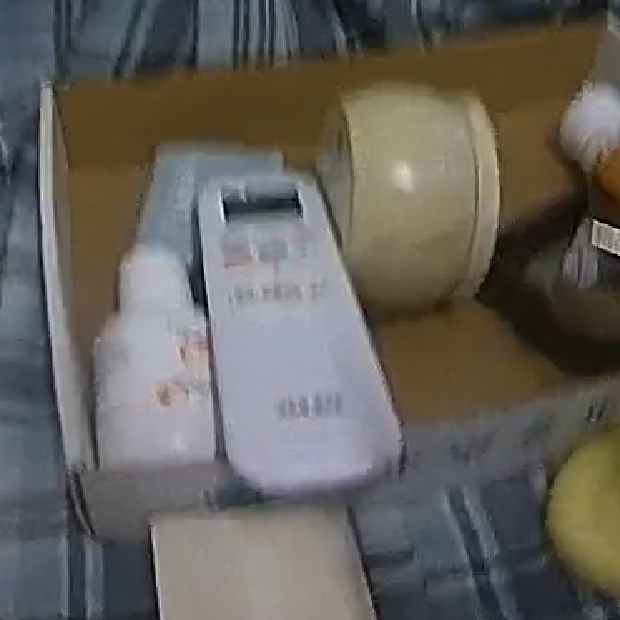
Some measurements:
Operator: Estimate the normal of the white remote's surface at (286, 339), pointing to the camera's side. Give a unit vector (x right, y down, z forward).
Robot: [-0.02, -0.79, -0.61]
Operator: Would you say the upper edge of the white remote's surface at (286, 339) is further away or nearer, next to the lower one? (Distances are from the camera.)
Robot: Further away
